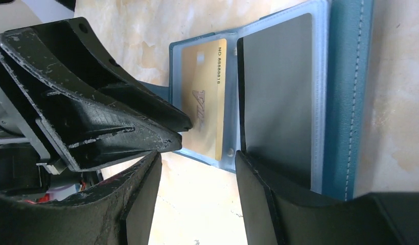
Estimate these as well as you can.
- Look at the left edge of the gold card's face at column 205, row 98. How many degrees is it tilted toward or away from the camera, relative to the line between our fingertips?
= 51° away
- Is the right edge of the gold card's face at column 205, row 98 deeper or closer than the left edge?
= Closer
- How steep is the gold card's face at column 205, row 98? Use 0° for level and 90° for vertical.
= 4°
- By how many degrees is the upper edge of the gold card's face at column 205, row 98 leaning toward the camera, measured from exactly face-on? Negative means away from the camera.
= 1
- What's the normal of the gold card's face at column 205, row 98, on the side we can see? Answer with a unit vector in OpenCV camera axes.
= (-0.76, 0.08, -0.65)
